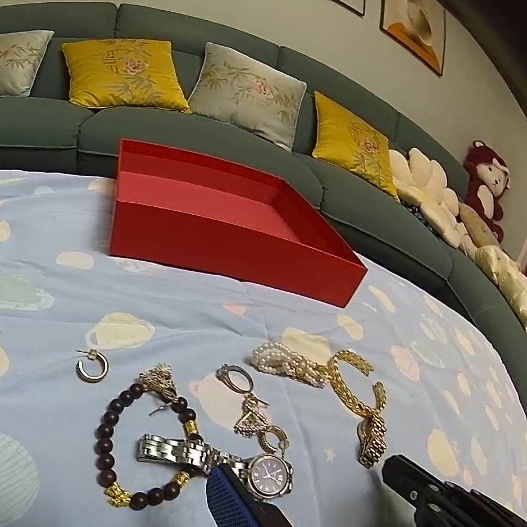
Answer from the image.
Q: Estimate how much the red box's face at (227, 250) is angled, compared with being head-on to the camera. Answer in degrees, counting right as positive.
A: 13
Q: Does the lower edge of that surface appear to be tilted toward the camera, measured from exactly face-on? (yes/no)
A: no
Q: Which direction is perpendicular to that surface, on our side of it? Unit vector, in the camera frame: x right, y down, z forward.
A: [0.26, 0.56, -0.79]
